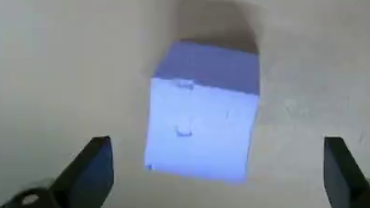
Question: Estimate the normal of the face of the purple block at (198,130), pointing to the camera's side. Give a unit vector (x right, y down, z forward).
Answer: x=-0.18, y=0.45, z=-0.87

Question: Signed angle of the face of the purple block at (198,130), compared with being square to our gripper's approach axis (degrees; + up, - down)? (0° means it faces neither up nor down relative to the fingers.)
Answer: -7

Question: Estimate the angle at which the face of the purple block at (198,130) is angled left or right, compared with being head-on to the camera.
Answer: 9 deg left

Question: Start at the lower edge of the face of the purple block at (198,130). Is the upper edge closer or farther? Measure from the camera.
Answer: closer

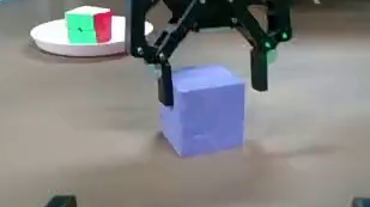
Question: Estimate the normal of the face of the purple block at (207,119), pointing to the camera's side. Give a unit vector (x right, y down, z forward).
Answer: x=0.29, y=0.40, z=-0.87

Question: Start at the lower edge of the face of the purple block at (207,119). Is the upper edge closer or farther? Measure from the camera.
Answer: closer

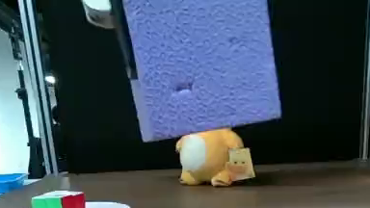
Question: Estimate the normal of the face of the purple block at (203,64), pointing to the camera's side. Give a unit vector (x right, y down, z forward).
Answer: x=-0.08, y=-0.32, z=-0.94

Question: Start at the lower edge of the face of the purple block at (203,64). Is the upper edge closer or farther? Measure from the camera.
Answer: farther

